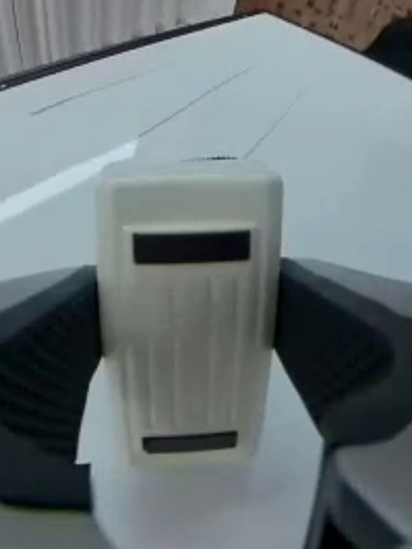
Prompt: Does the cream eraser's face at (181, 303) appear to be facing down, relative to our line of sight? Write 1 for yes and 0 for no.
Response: 1

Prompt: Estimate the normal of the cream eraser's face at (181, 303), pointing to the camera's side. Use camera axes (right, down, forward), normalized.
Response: [0.06, 0.45, -0.89]

